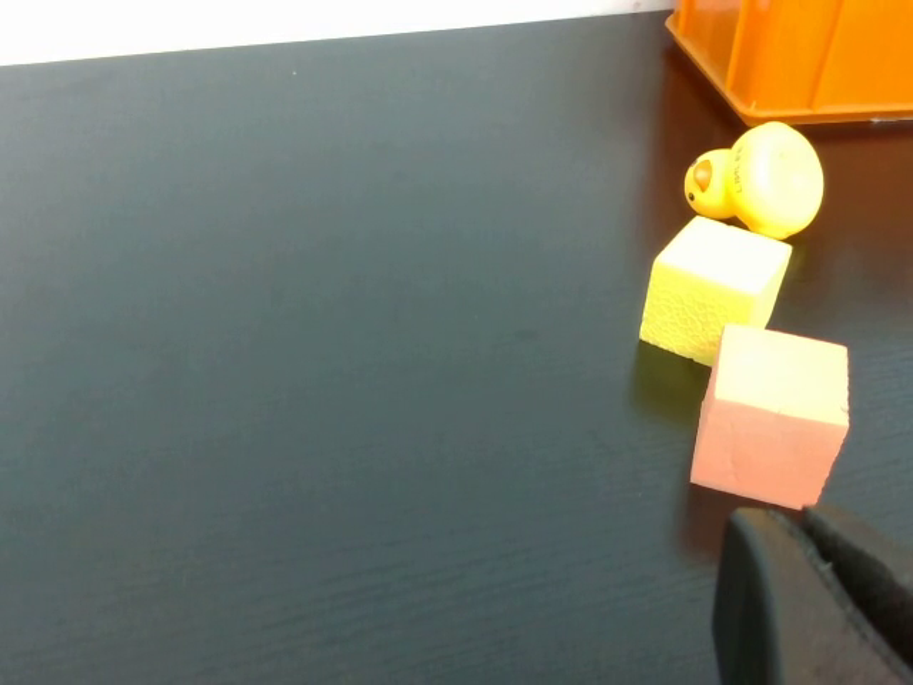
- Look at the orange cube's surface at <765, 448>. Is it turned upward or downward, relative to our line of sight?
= Down
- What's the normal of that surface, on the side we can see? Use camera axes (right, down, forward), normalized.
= [-0.37, 0.54, -0.76]
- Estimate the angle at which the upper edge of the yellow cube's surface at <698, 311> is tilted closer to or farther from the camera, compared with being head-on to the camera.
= Closer by 31°
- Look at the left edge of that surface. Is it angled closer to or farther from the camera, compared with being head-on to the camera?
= Farther
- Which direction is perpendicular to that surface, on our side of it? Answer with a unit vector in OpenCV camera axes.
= [-0.58, 0.50, -0.64]
